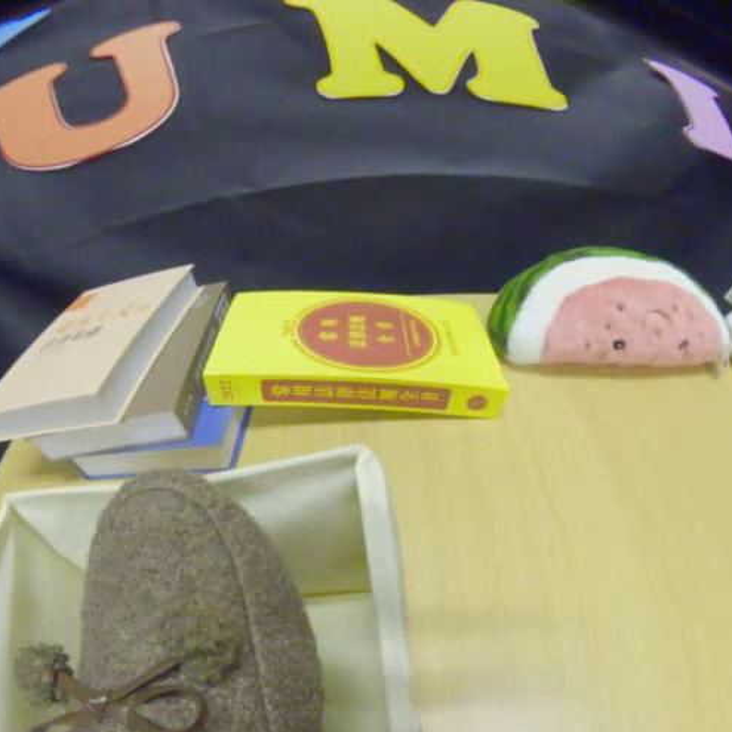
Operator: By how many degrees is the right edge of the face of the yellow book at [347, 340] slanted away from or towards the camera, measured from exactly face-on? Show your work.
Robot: Normal (right, down, forward): [0.09, -0.79, -0.60]
Result: 6° away from the camera.
